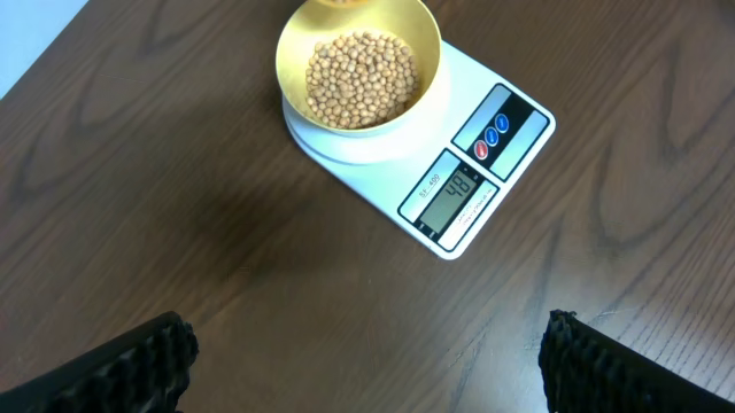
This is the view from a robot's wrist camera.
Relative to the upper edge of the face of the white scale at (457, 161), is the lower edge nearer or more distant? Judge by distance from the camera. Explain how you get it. Normal (right, down, forward): (-0.05, -0.15, -0.99)
Result: Nearer
